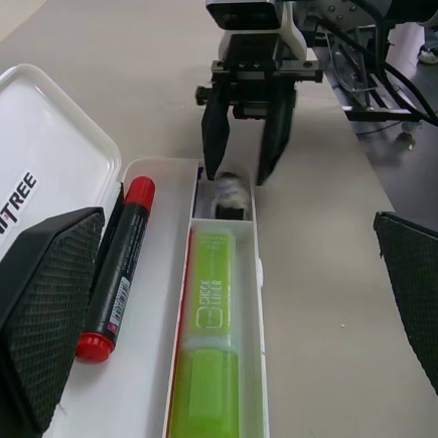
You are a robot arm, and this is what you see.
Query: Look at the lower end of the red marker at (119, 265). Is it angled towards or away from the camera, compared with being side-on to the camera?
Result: towards
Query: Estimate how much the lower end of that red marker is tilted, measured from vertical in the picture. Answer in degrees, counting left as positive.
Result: 16
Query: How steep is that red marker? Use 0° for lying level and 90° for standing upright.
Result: 1°
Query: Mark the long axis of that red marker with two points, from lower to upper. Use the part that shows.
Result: (92, 361) and (145, 177)
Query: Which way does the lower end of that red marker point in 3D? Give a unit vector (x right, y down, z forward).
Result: [-0.03, 0.66, -0.75]
